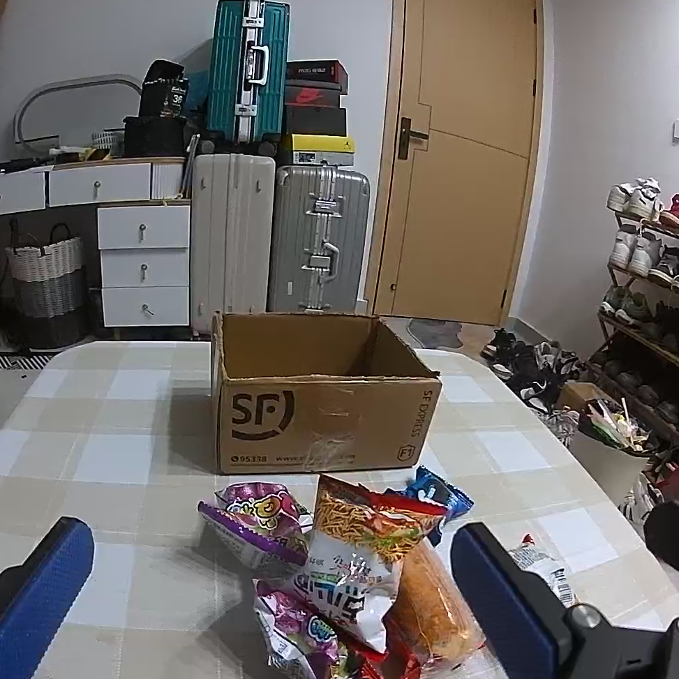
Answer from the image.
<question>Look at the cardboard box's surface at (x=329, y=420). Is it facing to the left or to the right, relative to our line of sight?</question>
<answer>right</answer>
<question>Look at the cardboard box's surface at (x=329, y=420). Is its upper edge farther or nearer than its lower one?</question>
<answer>nearer</answer>
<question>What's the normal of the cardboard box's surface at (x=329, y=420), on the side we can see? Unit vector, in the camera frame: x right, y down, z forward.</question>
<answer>x=0.25, y=0.37, z=-0.89</answer>
